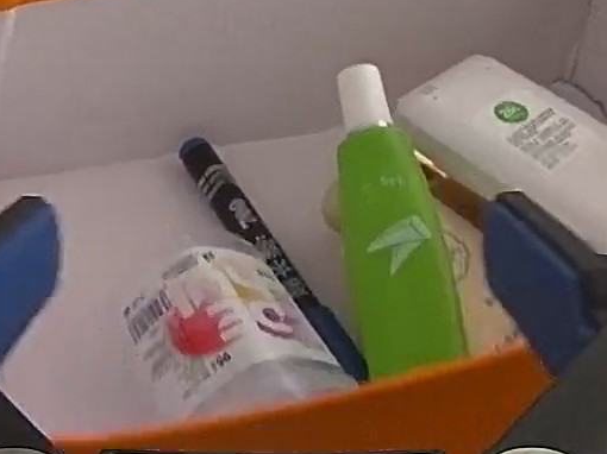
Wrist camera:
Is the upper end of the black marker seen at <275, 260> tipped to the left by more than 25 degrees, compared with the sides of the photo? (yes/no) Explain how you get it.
Ends: upper <183, 143>; lower <370, 374>
Result: Yes
